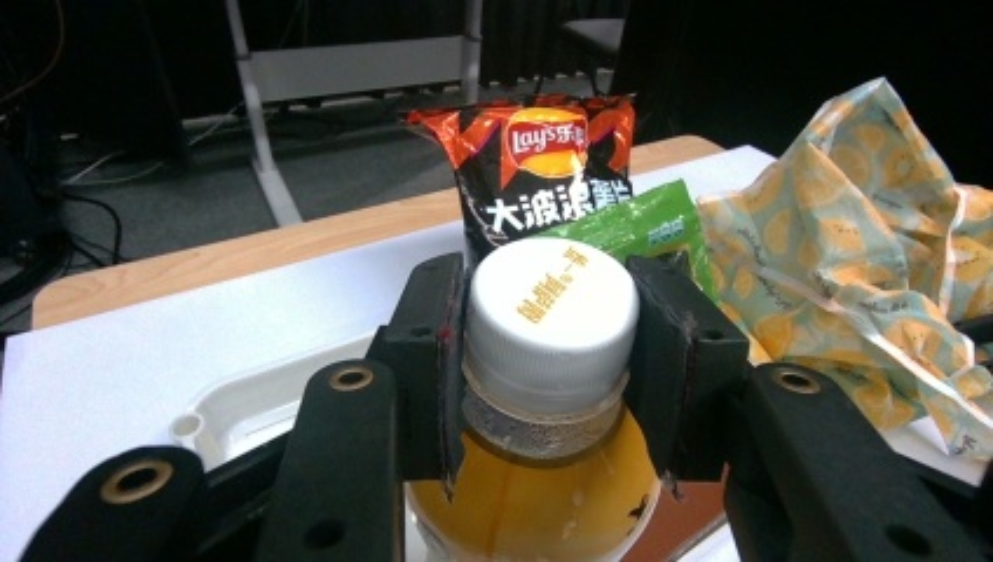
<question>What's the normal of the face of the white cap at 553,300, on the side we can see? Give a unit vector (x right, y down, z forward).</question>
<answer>[0.04, -0.74, -0.67]</answer>
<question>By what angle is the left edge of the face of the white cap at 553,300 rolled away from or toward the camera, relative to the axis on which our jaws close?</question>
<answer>2° toward.</answer>
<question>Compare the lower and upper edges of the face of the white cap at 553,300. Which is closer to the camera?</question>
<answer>Lower.</answer>
